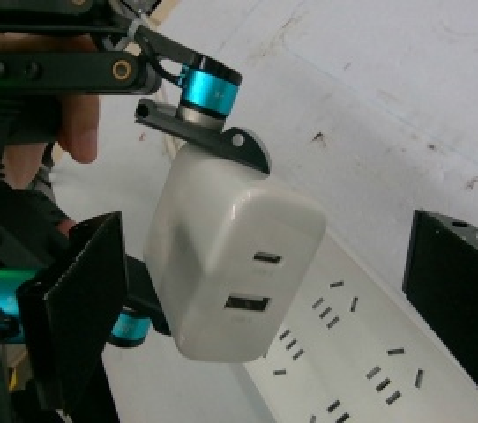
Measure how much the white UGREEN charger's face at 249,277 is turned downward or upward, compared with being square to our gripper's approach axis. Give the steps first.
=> Normal (right, down, forward): (0.27, 0.36, -0.89)
Fingers: (-0.04, -0.31, 0.95)
Result: 4° down.
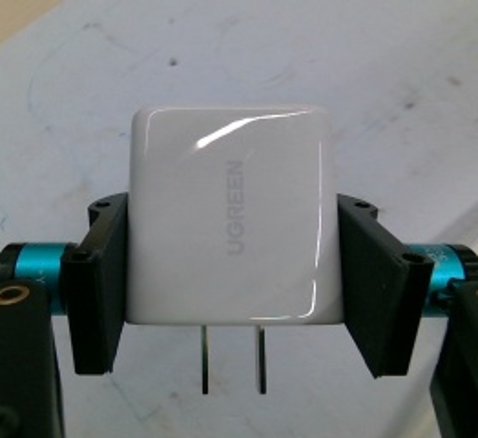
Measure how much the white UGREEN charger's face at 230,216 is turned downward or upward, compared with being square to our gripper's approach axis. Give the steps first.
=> Normal (right, down, forward): (0.09, -0.17, -0.98)
Fingers: (-0.11, -0.30, 0.95)
Result: 27° up.
